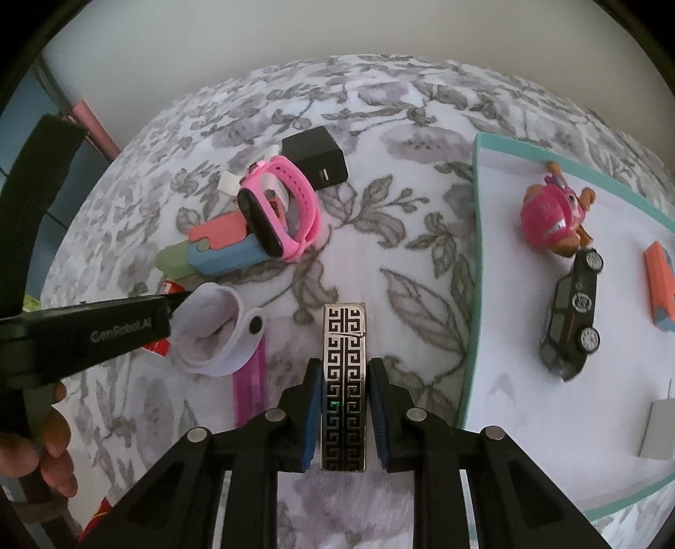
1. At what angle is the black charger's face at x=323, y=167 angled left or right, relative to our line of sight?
10° right
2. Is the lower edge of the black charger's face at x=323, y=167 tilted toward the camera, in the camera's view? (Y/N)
N
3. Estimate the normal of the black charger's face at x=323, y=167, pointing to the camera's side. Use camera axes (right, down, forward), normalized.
x=0.19, y=0.77, z=-0.61
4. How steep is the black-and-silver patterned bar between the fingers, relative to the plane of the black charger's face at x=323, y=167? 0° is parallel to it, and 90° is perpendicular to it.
73°
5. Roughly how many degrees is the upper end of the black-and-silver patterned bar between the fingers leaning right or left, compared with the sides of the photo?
1° right
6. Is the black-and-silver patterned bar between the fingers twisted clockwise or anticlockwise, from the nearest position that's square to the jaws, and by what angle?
1° clockwise
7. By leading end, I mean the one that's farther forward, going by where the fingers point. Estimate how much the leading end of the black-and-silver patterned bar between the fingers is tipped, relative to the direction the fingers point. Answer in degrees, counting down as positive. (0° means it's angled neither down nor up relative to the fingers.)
-54
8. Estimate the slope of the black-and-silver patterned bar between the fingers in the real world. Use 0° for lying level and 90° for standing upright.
0°
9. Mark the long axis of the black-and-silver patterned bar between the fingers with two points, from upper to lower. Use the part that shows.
x=346, y=302 and x=343, y=472
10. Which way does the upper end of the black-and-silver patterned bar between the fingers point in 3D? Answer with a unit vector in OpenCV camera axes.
x=0.03, y=-0.89, z=0.45
